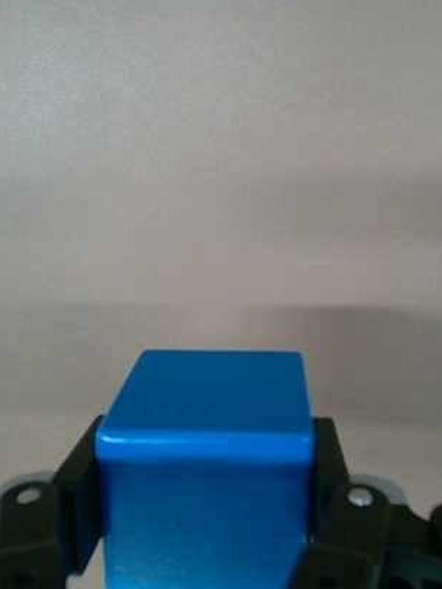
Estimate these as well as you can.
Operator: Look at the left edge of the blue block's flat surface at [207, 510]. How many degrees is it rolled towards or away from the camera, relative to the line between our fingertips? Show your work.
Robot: Normal (right, down, forward): (-0.07, 0.30, -0.95)
Line between the fingertips: (1.00, -0.01, -0.05)
Result: 1 degree away.
